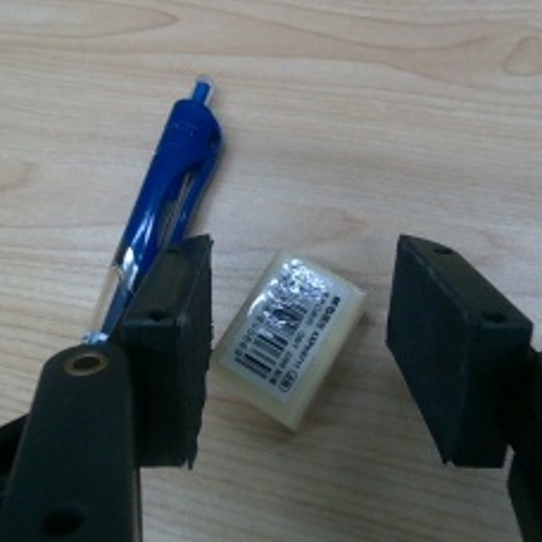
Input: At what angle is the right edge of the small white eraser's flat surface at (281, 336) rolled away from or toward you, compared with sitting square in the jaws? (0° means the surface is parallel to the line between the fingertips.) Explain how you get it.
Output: Normal (right, down, forward): (-0.06, -0.34, -0.94)
Line between the fingertips: (1.00, 0.00, 0.04)
Result: Toward by 6°
